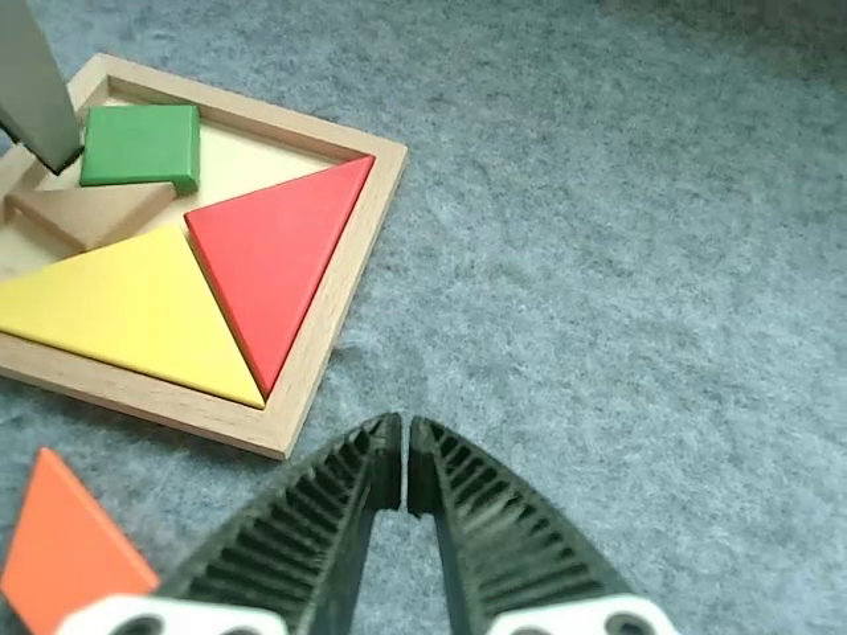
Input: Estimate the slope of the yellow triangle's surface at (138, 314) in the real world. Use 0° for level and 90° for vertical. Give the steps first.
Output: Normal (right, down, forward): (0.13, -0.48, -0.87)
Up: (0.13, -0.48, -0.87)
Result: 0°
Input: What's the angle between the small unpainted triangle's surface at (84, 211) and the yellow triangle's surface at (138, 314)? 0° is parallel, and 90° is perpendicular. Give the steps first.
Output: Normal (right, down, forward): (0.11, -0.48, -0.87)
Other normal: (0.13, -0.48, -0.87)
Result: 1°
